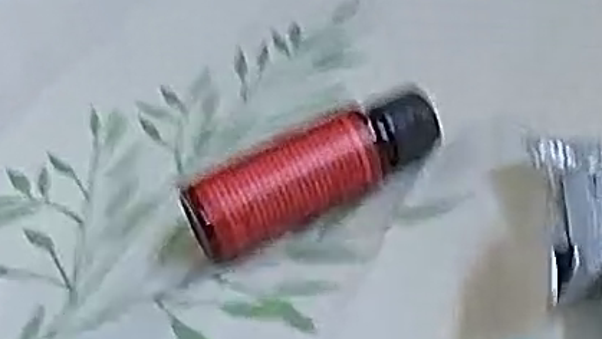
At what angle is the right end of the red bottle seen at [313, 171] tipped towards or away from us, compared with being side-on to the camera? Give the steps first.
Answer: Ends: right [436, 113]; left [192, 233]
Axis, left to right (right, down, forward): [0.88, -0.42, 0.24]
Result: 15° away.
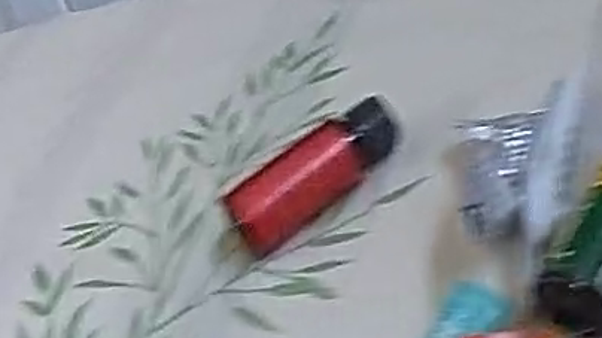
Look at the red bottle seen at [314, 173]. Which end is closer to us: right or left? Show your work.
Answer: Ends: left [239, 233]; right [392, 114]
Axis, right to left (right, down, forward): [-0.80, 0.57, -0.19]
Result: Left.
